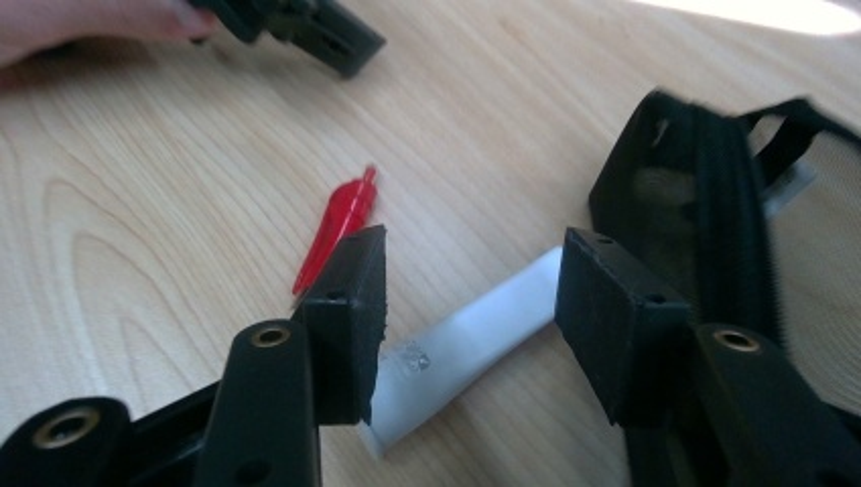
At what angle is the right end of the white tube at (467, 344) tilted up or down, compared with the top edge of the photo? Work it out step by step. Ends: right (575, 262); left (355, 430)
Result: 37 degrees up
